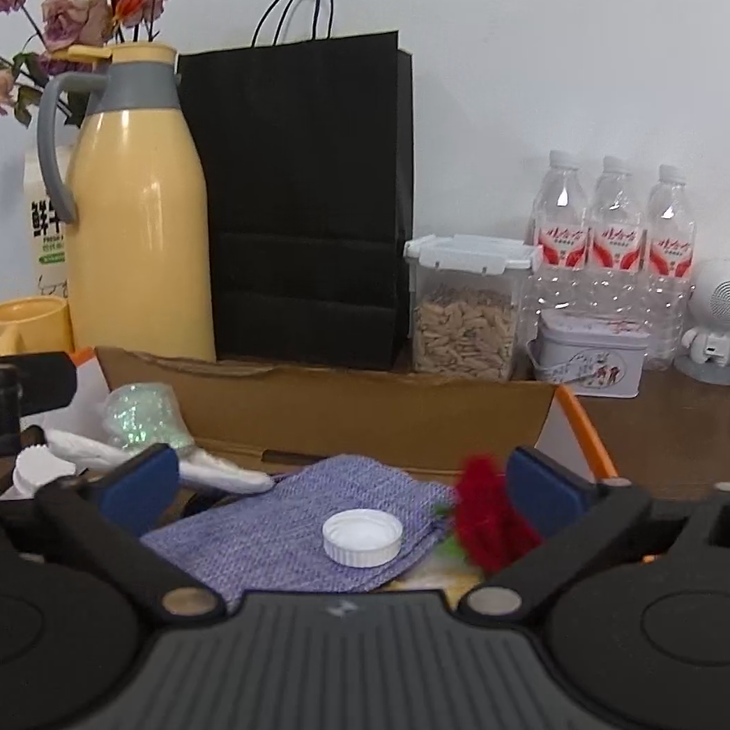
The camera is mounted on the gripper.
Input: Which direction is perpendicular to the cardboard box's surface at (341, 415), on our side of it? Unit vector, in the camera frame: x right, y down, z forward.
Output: x=-0.14, y=0.37, z=-0.92
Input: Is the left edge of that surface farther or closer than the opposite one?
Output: Farther
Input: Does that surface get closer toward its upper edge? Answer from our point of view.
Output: Yep
